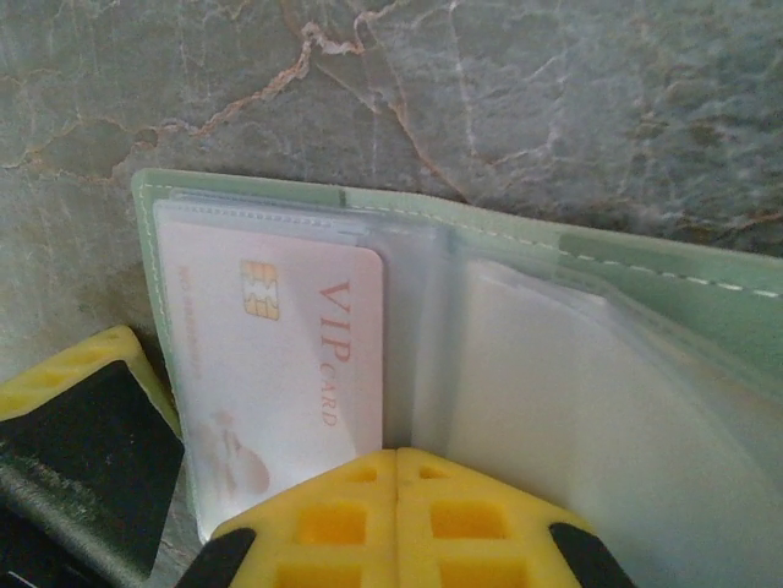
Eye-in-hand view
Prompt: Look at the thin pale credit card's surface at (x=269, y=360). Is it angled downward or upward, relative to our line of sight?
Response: down

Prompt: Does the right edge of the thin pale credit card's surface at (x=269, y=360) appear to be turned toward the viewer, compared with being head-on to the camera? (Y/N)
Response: Y

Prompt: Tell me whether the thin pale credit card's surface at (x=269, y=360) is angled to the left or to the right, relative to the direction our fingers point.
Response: left

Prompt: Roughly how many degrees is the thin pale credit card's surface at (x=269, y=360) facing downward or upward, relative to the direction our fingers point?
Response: up by 8°

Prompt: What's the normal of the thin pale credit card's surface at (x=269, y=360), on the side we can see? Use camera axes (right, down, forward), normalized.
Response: [-0.50, 0.28, -0.82]

